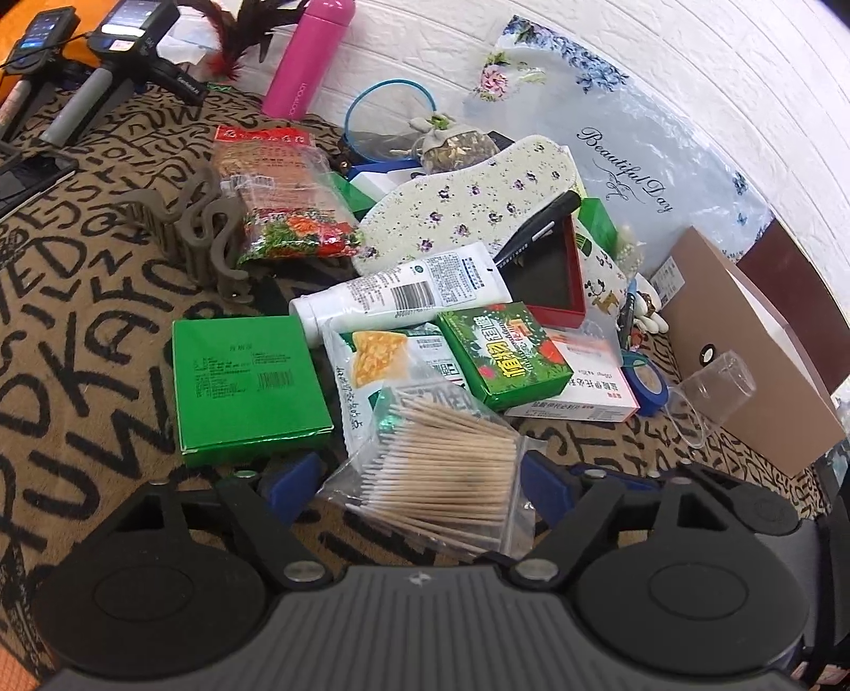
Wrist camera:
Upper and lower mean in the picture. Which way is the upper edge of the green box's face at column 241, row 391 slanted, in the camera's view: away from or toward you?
Away.
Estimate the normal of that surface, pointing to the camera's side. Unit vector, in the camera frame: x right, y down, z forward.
(0.40, -0.63, -0.66)
